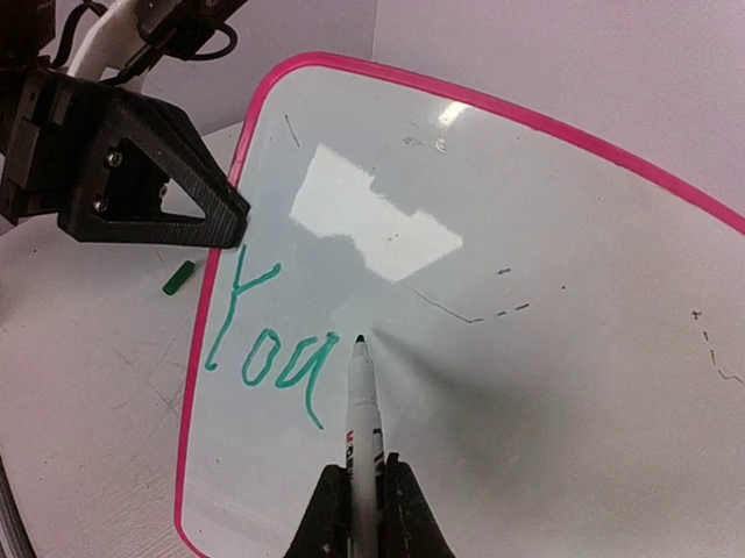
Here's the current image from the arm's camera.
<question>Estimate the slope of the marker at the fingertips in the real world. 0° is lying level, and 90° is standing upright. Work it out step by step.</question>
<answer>Ends: upper [361, 335]; lower [368, 557]
Axis, lower to upper (right, down, forward): x=-0.04, y=-0.36, z=0.93
Up: x=0.11, y=-0.64, z=-0.76
Result: 29 degrees</answer>
